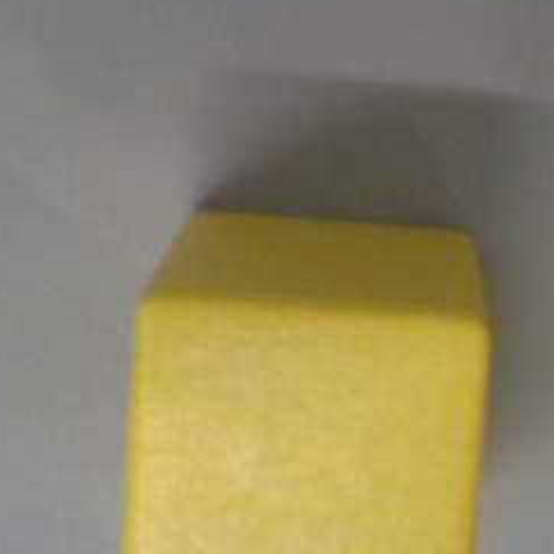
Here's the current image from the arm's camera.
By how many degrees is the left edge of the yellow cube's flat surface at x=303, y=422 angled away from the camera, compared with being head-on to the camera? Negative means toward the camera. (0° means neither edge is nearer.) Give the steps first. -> Normal (right, down, forward): [-0.06, 0.30, -0.95]
Result: 2
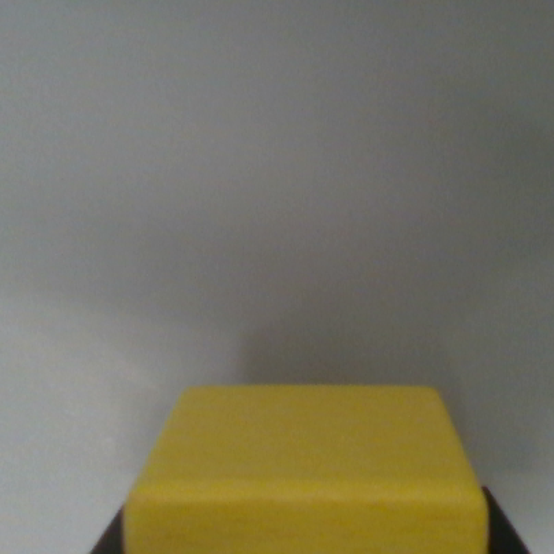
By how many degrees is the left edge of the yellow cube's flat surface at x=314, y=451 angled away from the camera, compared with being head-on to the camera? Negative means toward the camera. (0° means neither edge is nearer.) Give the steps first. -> Normal (right, down, forward): [0.01, -0.98, -0.19]
Result: -3
